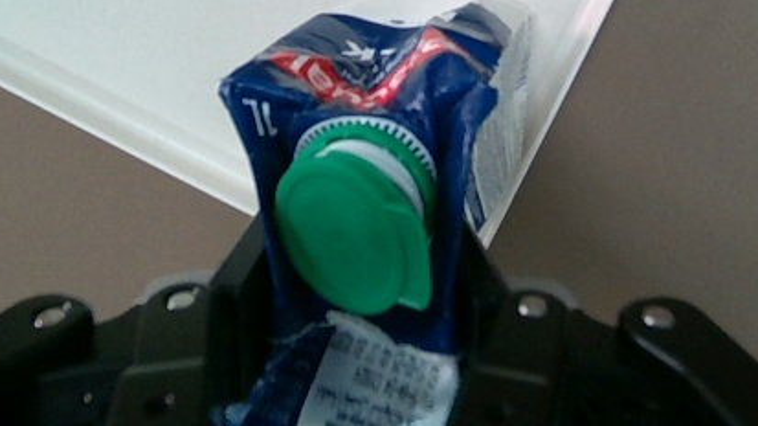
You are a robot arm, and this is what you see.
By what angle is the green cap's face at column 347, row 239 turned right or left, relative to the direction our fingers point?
Left by 22 deg
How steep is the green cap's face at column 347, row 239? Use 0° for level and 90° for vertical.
25 deg
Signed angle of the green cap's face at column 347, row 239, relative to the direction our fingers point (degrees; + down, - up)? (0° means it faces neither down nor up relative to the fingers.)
14
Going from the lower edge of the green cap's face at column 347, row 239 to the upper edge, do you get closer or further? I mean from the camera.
Closer
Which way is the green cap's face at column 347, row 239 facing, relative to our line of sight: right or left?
Left
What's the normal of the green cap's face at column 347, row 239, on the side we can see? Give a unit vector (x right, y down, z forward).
[-0.40, 0.58, -0.71]
